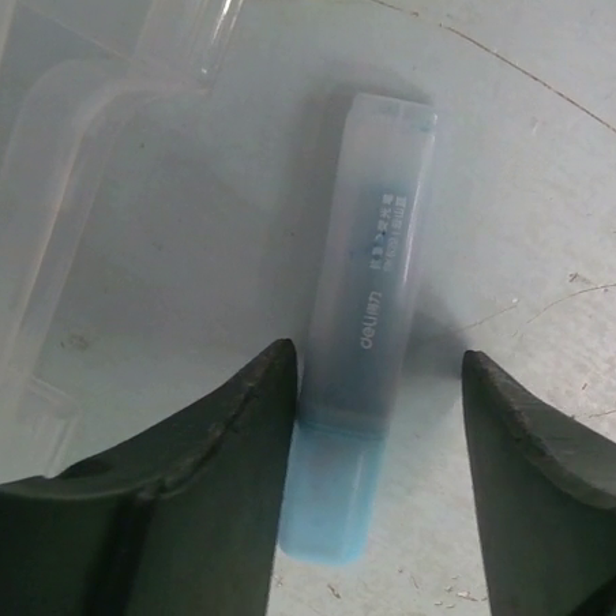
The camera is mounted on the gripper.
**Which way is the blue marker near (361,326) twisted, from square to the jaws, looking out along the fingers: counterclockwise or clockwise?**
Clockwise.

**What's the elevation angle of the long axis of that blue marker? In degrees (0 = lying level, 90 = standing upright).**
8°.

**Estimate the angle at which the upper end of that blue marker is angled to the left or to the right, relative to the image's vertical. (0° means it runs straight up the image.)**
To the right by 10°.

